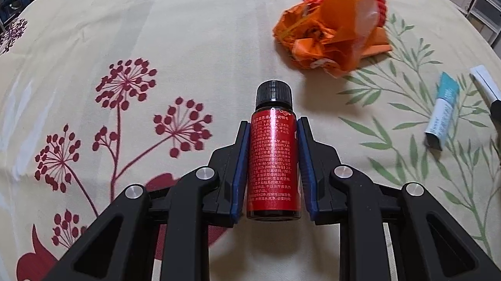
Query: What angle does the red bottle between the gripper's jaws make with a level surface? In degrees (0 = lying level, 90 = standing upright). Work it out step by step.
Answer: Ends: upper x=273, y=80; lower x=274, y=221
Axis, lower to upper (right, down, forward): x=0.04, y=-0.92, z=0.40
Up: x=-0.02, y=-0.43, z=-0.90
Result: 2°
